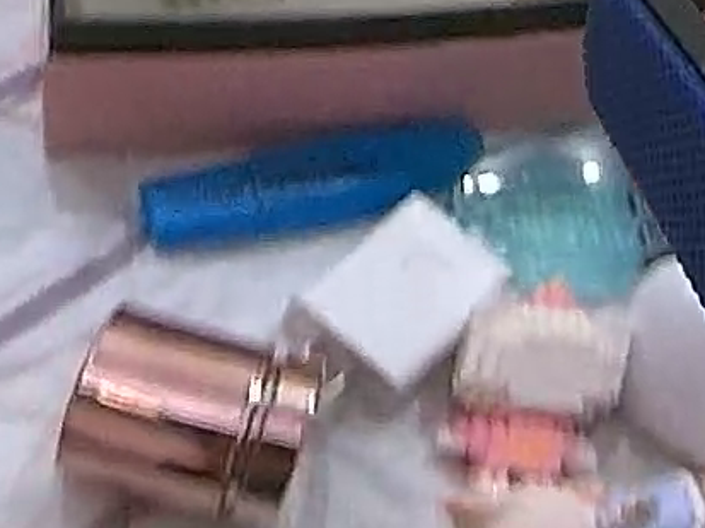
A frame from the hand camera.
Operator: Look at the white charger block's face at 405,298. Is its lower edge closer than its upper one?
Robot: yes
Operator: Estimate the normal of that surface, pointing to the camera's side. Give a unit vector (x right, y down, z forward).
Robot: [0.21, -0.46, -0.86]
